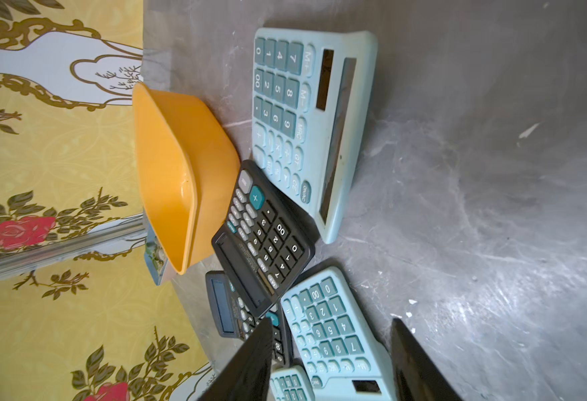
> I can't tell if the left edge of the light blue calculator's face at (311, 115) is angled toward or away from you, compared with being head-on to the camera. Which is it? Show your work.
Normal (right, down, forward): x=-0.81, y=0.21, z=-0.54
Result: away
